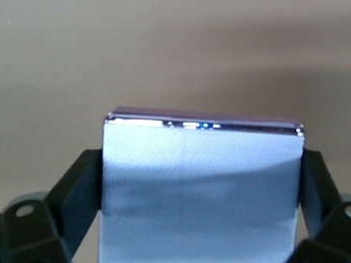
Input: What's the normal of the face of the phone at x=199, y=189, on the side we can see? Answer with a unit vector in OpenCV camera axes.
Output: (-0.11, 0.34, -0.93)
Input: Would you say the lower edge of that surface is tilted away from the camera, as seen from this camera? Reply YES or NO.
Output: YES
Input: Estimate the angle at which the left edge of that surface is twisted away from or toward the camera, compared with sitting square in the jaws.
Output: 1 deg toward
